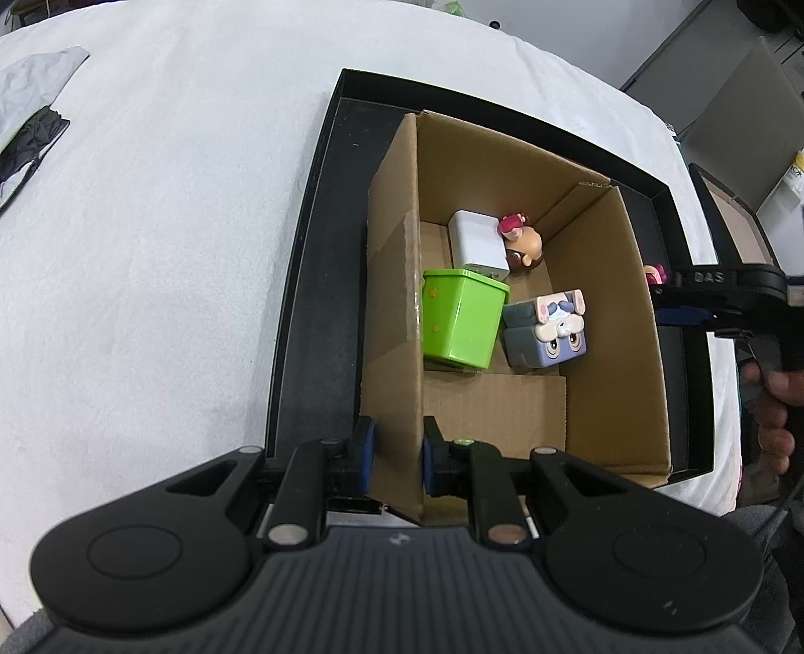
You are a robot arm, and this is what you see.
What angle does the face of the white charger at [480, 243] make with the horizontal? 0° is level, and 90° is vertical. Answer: 3 degrees.
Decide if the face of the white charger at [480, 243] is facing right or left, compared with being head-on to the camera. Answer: Right.
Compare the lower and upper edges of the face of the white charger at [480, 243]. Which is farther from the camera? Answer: Upper.
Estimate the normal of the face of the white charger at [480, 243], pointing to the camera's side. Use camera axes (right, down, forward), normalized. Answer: x=0.23, y=-0.36, z=-0.91
